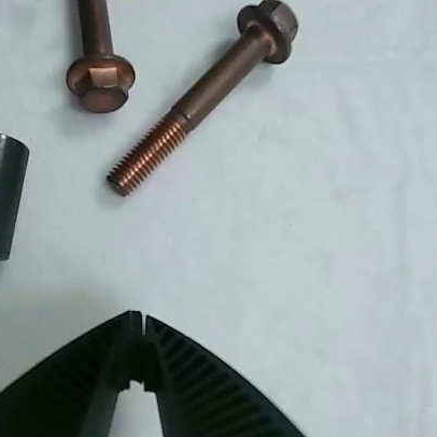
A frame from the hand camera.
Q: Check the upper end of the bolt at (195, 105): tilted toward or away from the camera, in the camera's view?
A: Away.
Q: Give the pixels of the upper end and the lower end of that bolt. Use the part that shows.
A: (289, 9) and (112, 189)
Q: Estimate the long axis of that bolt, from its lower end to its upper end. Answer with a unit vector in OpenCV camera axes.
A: x=0.68, y=-0.71, z=0.18
